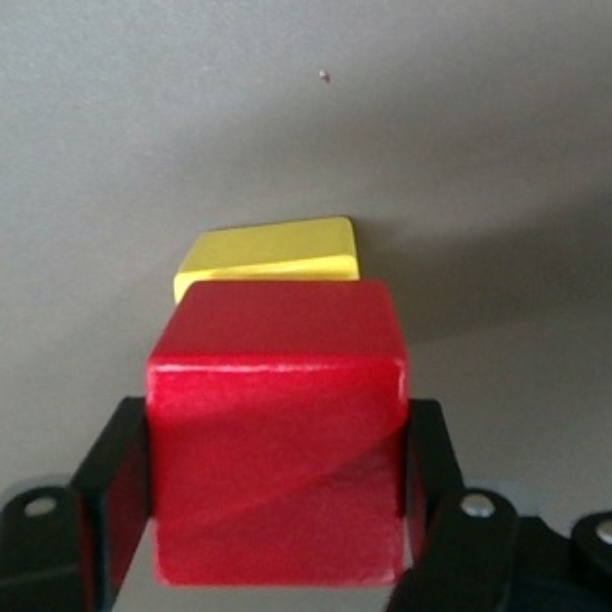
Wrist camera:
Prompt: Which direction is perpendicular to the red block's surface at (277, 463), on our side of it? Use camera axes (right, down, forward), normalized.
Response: [-0.02, 0.32, -0.95]

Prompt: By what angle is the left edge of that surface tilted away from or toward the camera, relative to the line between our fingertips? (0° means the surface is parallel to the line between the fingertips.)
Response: 1 degree toward

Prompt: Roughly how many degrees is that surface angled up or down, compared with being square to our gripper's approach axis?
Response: 2 degrees down

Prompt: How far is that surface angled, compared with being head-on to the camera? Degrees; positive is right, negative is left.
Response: -3

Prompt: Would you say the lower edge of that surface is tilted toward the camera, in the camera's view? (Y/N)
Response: N

